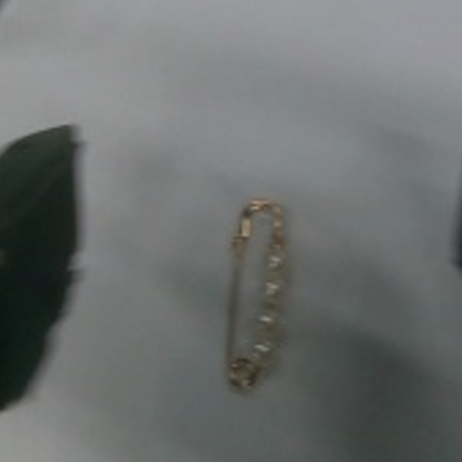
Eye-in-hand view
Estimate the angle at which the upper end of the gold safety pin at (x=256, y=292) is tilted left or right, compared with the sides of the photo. right by 4 deg
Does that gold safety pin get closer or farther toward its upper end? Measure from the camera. farther
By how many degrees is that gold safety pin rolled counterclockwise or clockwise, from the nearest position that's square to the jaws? clockwise by 8 deg
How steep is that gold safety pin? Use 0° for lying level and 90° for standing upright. 0 deg
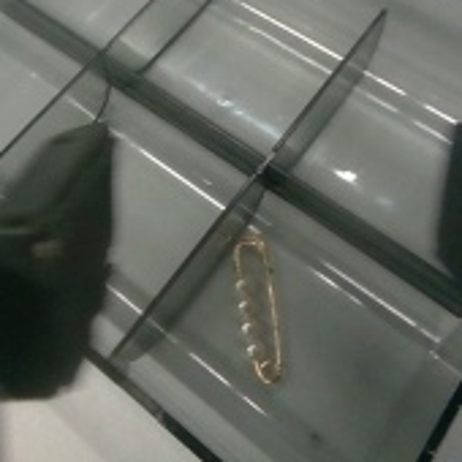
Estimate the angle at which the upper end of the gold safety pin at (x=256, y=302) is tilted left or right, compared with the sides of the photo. left by 8 deg
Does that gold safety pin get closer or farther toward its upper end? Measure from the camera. farther
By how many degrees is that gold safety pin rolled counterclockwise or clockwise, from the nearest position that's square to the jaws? counterclockwise by 9 deg
